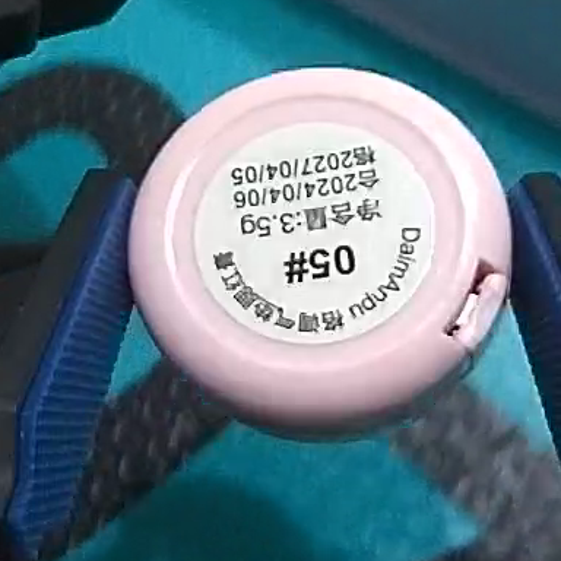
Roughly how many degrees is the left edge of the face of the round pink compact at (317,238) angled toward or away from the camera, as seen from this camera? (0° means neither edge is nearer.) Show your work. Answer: Normal (right, down, forward): (-0.13, -0.31, -0.94)
Result: 6 degrees away from the camera
